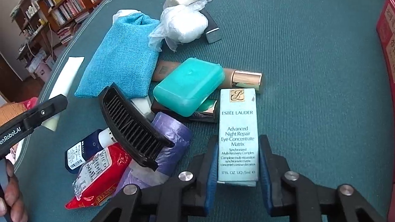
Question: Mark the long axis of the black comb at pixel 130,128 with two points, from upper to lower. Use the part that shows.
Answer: 103,89 and 161,164

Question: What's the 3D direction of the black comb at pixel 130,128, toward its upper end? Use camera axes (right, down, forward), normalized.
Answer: [-0.67, -0.45, 0.58]

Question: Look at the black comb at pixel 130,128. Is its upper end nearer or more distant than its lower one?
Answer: more distant

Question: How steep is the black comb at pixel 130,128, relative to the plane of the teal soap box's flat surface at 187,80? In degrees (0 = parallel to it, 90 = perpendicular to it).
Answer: 0 degrees

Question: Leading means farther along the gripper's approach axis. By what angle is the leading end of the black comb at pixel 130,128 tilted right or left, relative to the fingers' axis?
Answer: 55 degrees left

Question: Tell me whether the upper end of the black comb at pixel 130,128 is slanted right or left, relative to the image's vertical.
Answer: left

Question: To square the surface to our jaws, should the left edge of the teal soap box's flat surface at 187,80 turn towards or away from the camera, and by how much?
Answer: turn it 6 degrees towards the camera

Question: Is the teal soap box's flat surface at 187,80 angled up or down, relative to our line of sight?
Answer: up

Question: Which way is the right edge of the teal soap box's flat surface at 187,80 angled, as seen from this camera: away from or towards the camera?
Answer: towards the camera

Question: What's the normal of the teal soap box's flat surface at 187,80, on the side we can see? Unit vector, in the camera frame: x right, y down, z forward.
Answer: [-0.26, -0.59, -0.77]

